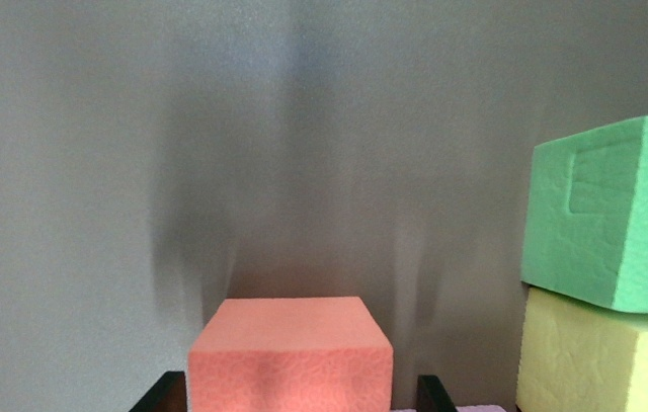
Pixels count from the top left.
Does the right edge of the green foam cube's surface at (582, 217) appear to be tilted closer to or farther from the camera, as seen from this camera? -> closer
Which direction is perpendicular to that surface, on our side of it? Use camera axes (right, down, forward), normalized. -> x=-1.00, y=-0.05, z=-0.02
